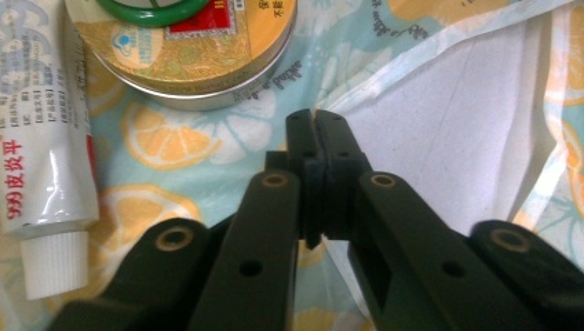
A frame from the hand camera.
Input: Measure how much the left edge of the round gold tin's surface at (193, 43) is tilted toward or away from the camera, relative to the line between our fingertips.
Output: Toward the camera by 4 deg.
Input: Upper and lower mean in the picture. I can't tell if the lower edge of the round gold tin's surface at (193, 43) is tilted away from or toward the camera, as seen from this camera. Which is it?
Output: Toward the camera.
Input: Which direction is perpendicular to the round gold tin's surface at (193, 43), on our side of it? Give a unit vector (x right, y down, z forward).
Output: x=0.07, y=-0.17, z=-0.98
